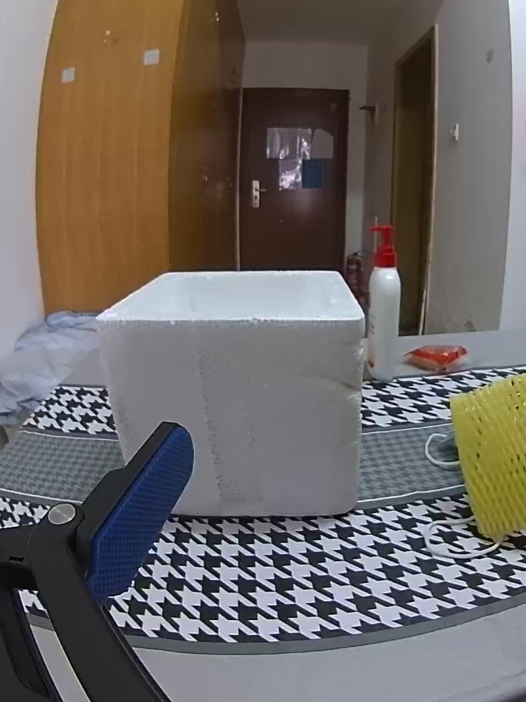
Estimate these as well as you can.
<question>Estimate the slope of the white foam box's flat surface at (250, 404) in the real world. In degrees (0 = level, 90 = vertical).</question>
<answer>89 degrees</answer>
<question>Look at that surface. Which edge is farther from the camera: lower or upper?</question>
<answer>lower</answer>
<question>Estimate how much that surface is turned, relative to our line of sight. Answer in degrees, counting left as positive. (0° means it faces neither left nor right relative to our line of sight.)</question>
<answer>5</answer>
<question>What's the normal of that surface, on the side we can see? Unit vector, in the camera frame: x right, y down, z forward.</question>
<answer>(-0.05, 0.35, -0.93)</answer>
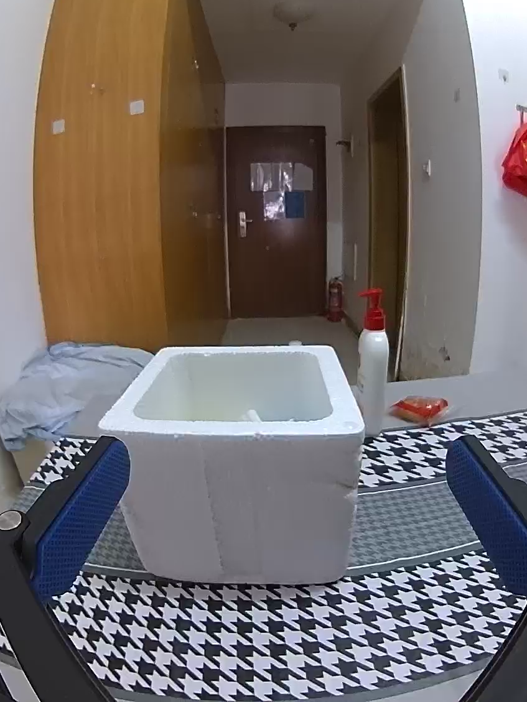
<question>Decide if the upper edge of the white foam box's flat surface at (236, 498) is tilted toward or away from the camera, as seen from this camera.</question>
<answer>toward</answer>
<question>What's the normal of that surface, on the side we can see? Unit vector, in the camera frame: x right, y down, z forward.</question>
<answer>(-0.02, 0.33, -0.94)</answer>
